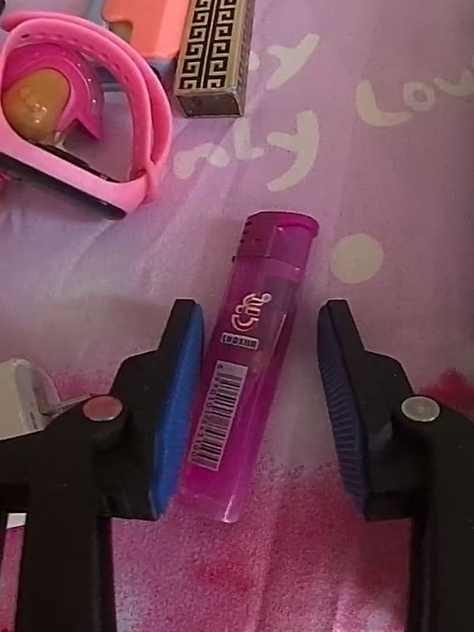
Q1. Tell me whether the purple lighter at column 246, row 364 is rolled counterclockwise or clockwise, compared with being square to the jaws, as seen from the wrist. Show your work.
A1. Ends: upper column 283, row 208; lower column 206, row 517
Axis, lower to upper (right, down, forward): [0.24, -0.95, 0.20]
Fingers: [0.03, -0.50, 0.87]
Result: clockwise

